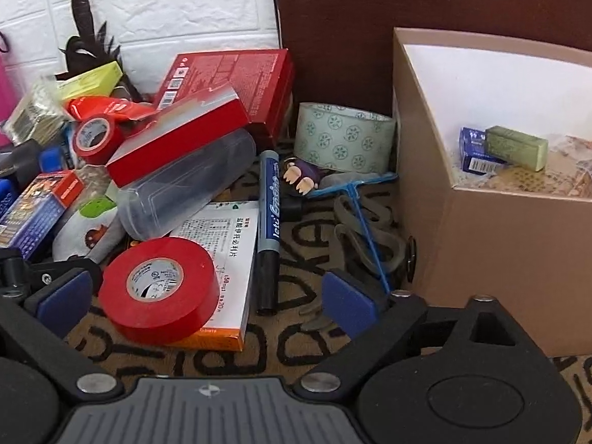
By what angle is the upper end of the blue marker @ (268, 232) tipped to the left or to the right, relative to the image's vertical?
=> 2° right
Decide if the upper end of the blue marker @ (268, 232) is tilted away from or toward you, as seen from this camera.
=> Away
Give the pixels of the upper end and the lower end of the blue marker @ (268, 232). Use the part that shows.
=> (269, 150) and (264, 314)
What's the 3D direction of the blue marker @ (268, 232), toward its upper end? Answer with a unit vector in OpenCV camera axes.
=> (-0.02, -0.81, 0.58)
